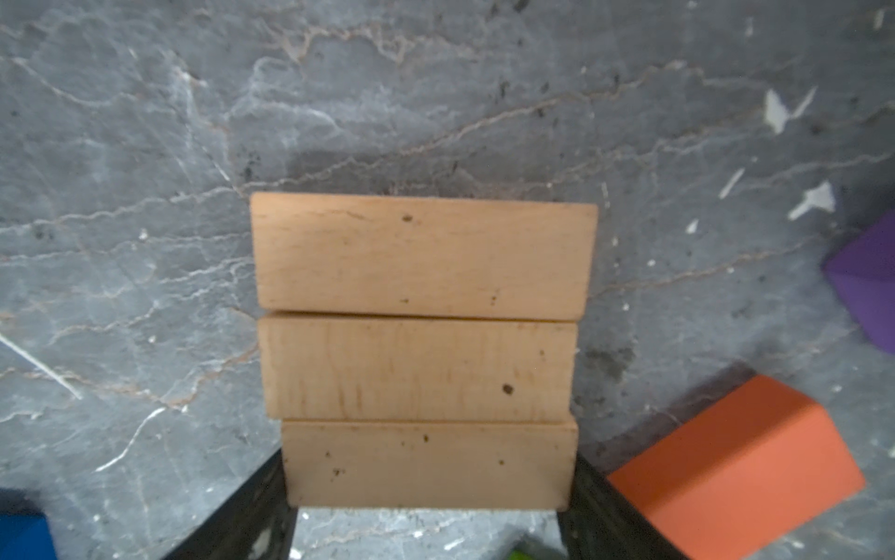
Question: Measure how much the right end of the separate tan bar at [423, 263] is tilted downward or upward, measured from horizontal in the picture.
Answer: down by 4°

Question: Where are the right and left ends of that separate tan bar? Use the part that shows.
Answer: [591, 276] and [249, 250]

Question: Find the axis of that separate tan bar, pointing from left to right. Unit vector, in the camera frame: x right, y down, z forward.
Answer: [1.00, 0.07, 0.06]

